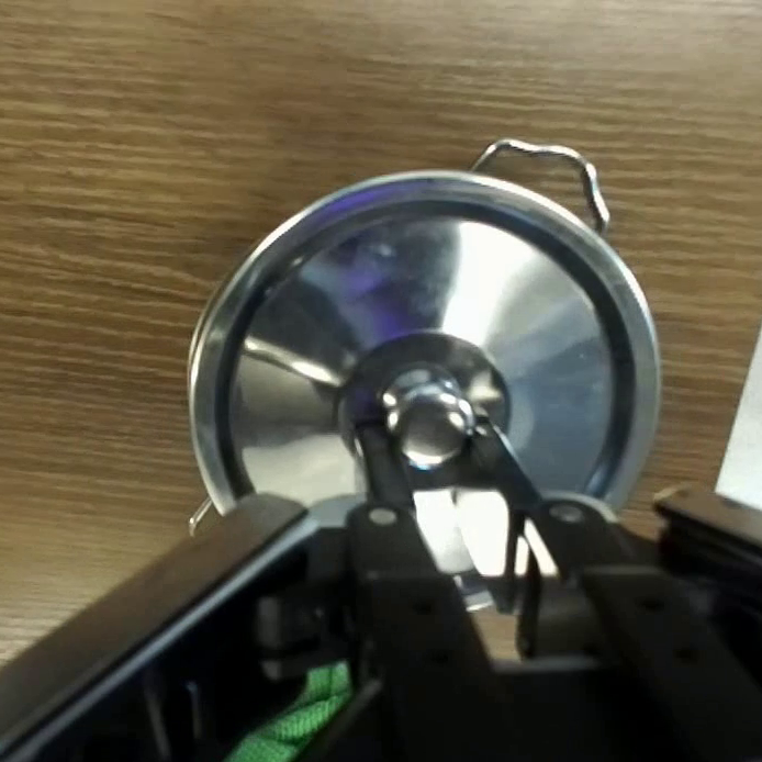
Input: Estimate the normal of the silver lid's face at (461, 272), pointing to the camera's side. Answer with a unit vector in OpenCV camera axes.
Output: x=0.06, y=0.32, z=-0.94
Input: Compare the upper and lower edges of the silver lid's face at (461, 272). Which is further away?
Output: Lower
